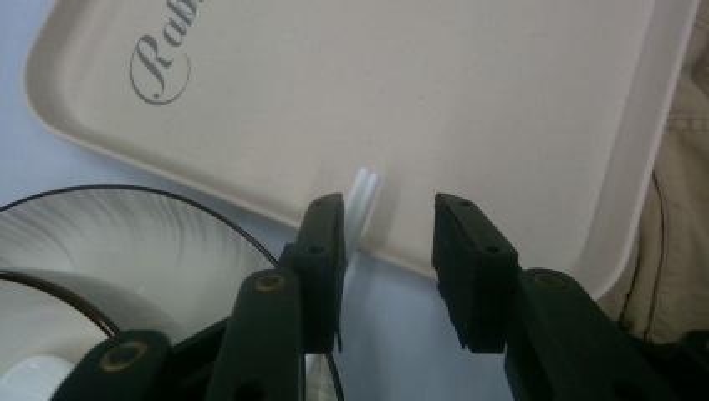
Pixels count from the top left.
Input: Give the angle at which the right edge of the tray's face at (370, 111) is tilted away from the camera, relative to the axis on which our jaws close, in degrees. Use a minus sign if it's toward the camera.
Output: -2
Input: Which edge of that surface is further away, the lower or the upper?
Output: the upper edge
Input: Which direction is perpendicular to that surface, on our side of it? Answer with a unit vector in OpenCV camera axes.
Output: (-0.03, -0.16, -0.99)
